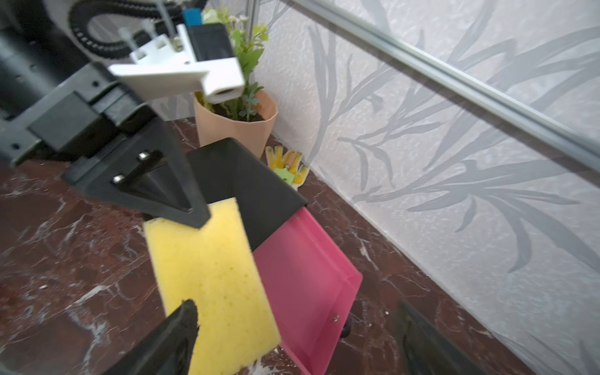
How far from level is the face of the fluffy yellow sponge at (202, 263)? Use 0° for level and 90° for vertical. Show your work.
Normal (right, down, forward): (0.32, -0.39, -0.86)
Up: (0.31, -0.67, -0.67)
Result: 20 degrees
